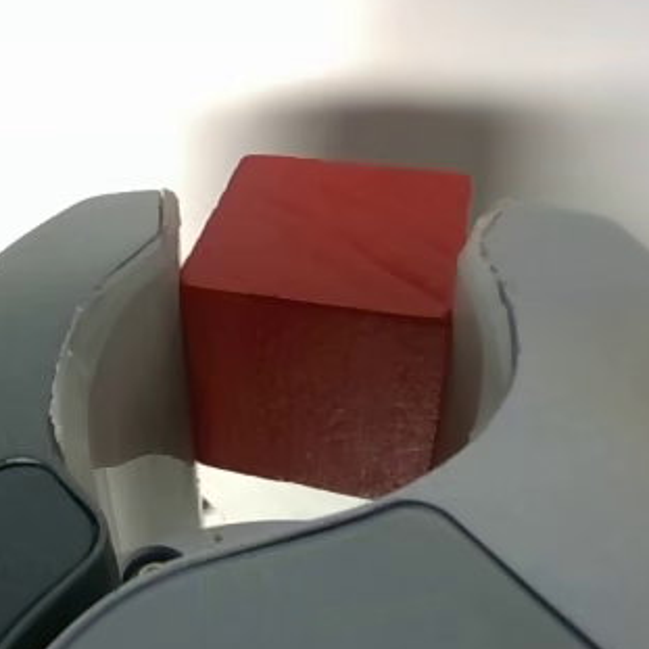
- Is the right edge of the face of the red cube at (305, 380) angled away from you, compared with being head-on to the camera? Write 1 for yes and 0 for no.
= 0
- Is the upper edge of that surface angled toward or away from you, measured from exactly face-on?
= Toward.
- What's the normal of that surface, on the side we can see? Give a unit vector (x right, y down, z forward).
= (-0.12, 0.54, -0.83)
